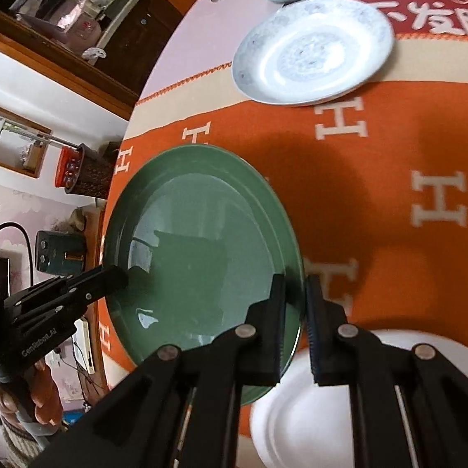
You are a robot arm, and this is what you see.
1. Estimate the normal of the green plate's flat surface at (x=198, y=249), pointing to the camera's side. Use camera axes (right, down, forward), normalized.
x=-0.56, y=-0.03, z=-0.83
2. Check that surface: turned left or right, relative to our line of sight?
Left
